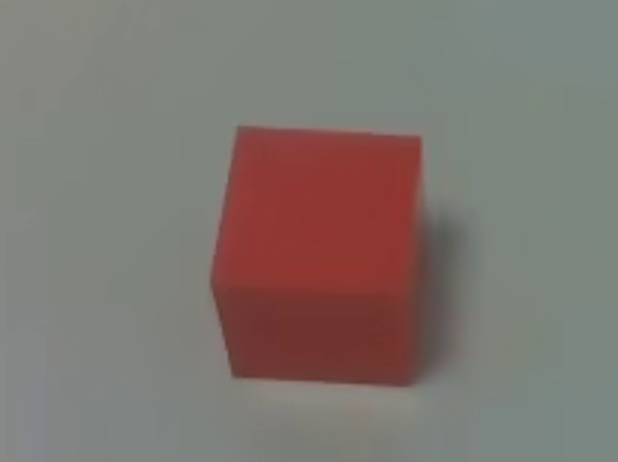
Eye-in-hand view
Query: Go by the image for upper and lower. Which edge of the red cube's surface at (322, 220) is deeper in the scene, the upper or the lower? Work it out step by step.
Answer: Normal (right, down, forward): [-0.06, -0.58, -0.81]
Result: The upper edge
